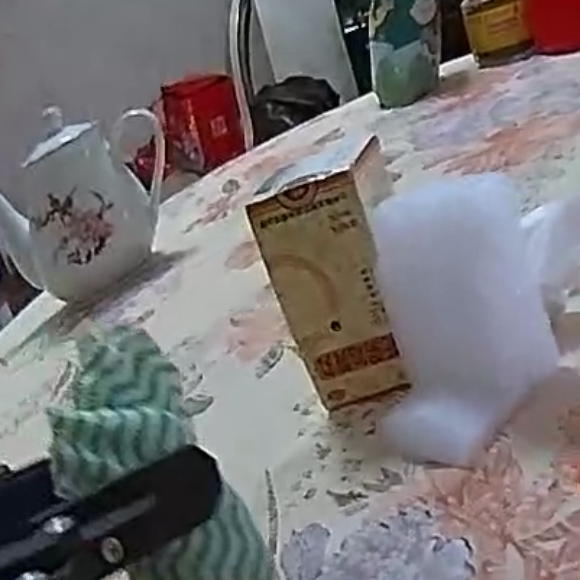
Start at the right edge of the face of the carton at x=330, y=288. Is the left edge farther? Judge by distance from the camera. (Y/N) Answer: Y
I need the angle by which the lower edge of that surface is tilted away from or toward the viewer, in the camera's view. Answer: Away by 25°.
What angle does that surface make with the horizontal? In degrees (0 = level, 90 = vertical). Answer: 90°.
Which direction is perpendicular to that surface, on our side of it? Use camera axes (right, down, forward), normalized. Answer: (-0.26, 0.41, -0.88)
